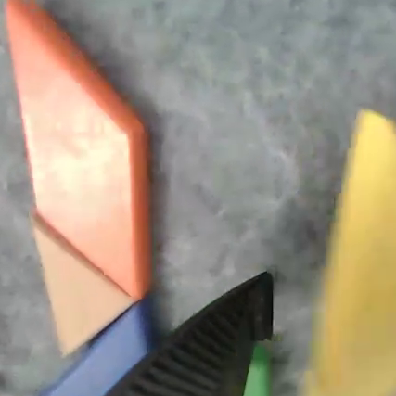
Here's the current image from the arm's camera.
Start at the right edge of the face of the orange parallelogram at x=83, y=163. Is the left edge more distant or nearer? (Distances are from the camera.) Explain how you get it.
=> Normal (right, down, forward): (-0.32, 0.40, -0.86)
Result: More distant
